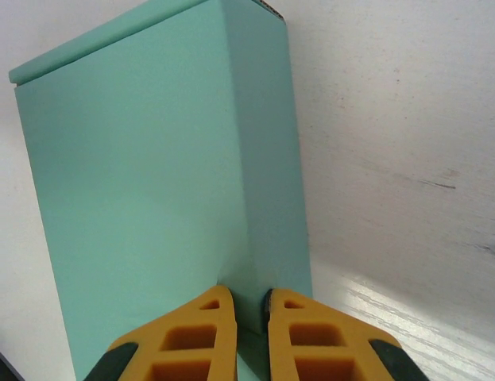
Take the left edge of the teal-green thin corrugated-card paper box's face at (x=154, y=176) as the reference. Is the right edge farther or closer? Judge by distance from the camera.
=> closer
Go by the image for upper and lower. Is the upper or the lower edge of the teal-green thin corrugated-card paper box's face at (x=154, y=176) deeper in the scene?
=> the lower edge
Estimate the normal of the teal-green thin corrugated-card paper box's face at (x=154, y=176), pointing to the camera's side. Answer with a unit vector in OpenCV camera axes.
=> [-0.49, 0.18, -0.85]
